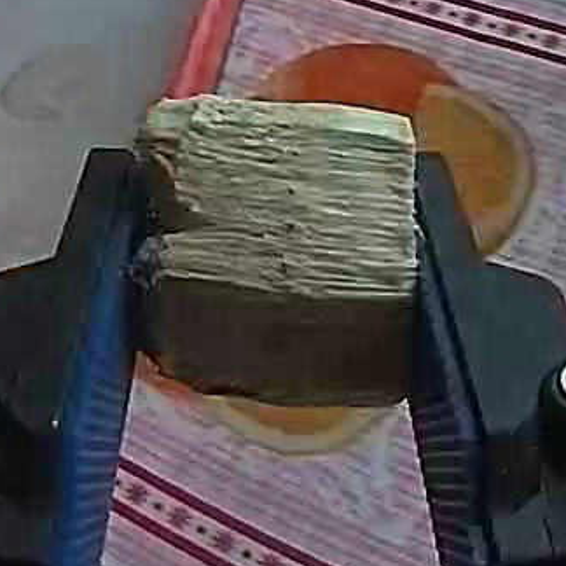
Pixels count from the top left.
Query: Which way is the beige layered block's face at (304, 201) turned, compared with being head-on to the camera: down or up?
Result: Up
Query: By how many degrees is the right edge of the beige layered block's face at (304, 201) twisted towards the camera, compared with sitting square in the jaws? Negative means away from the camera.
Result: 2
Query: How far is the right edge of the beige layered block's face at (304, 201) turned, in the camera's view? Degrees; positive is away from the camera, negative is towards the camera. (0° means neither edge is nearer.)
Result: 0
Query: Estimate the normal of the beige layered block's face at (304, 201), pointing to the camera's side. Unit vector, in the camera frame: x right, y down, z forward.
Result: (-0.01, -0.31, -0.95)
